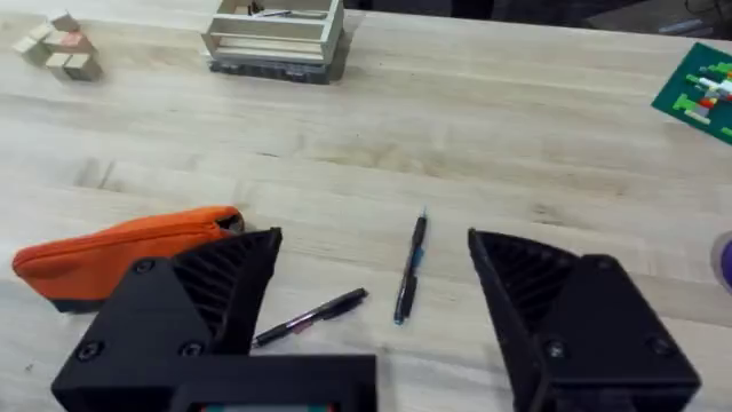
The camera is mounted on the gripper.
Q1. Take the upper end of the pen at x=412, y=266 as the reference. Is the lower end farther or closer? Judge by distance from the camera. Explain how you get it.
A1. Ends: lower x=399, y=324; upper x=424, y=209
Axis, upper to lower (right, down, forward): (-0.25, 0.86, -0.44)
Result: Closer.

